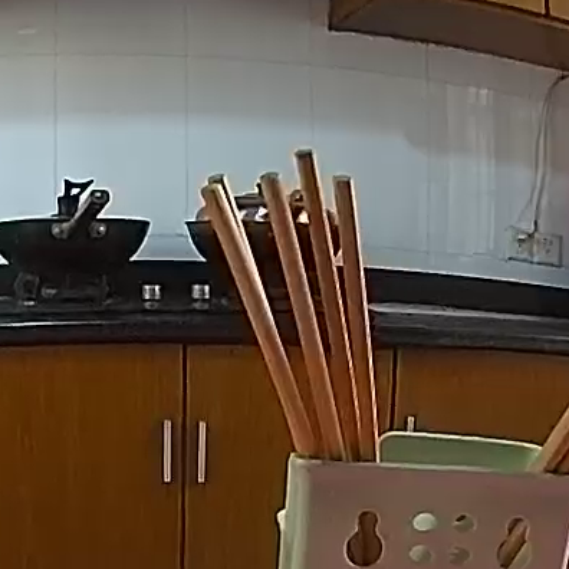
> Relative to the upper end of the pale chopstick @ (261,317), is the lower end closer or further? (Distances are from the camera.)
Further.
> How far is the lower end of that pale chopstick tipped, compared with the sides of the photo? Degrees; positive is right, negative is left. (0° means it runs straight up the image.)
20
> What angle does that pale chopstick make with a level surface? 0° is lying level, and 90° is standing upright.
62 degrees.
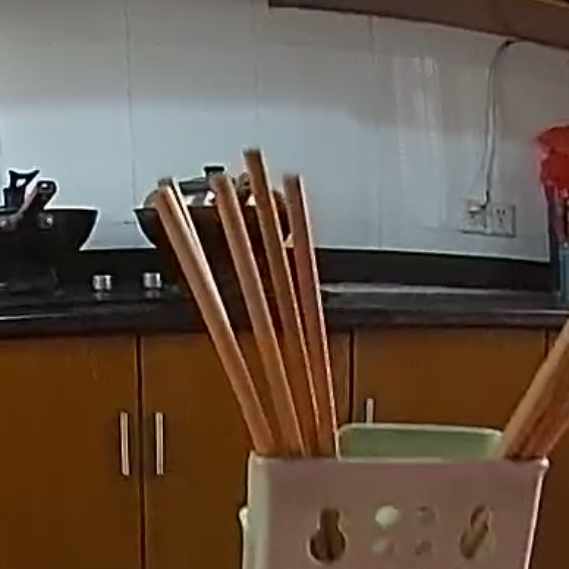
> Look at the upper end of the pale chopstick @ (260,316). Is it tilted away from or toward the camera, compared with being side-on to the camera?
Toward.
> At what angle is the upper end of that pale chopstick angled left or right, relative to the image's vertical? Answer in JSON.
{"direction": "left", "degrees": 15}
